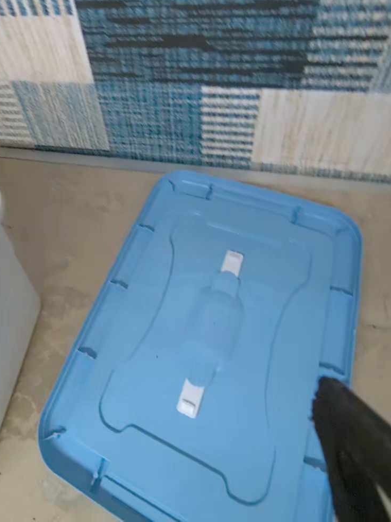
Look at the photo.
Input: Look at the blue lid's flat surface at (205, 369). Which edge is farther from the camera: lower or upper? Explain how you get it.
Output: Normal (right, down, forward): [-0.01, -0.47, -0.89]
Result: upper
